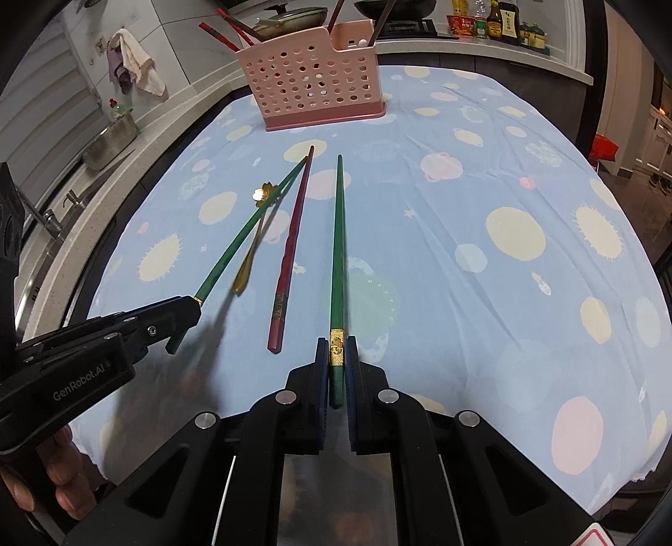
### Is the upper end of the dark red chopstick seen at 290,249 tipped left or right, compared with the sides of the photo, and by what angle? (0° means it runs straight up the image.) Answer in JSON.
{"direction": "right", "degrees": 11}

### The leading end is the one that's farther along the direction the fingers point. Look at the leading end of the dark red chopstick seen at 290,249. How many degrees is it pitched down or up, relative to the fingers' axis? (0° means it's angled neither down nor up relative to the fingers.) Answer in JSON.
{"direction": "up", "degrees": 42}

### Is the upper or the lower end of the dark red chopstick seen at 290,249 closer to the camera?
Lower

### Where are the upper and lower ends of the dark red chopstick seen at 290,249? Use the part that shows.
312,146 and 273,353

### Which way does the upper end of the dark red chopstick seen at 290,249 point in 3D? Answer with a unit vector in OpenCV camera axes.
x=0.04, y=-0.82, z=0.57

